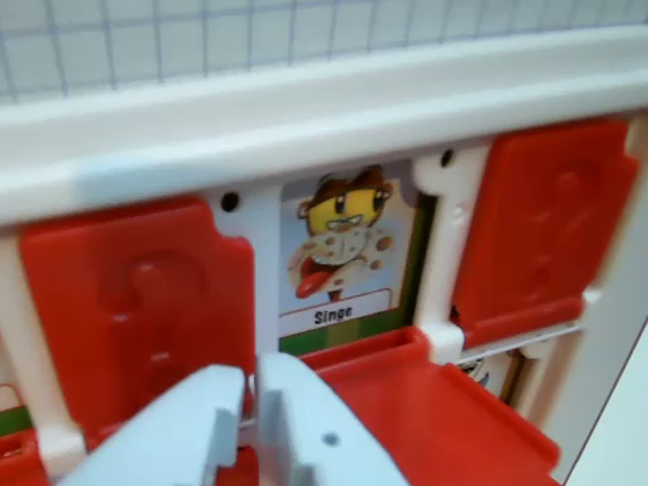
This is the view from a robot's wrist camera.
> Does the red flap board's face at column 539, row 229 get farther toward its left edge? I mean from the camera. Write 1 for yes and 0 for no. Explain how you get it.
Normal (right, down, forward): [0.46, 0.39, -0.80]
Result: 0
